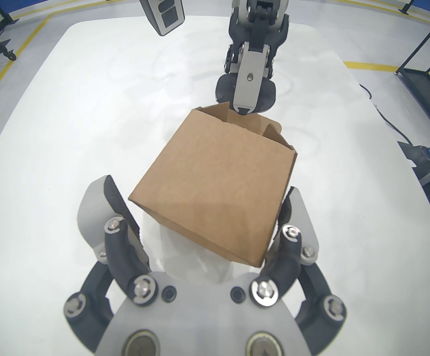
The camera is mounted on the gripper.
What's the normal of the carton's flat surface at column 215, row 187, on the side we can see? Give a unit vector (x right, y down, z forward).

x=0.12, y=-0.40, z=-0.91

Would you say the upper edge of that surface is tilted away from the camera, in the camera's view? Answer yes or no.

Yes

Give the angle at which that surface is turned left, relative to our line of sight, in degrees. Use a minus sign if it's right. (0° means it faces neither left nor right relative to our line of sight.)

-8

